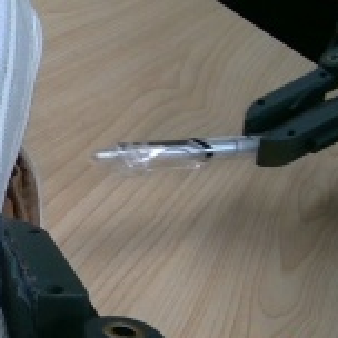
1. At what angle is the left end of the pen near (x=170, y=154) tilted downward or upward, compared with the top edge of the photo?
Down by 5°.
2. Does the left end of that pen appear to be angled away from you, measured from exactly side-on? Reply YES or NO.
NO
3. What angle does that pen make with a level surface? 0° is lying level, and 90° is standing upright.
3°.
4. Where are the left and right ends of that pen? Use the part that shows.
(x=94, y=160) and (x=256, y=146)
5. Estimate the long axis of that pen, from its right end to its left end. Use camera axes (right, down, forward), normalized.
(-0.71, 0.05, -0.70)
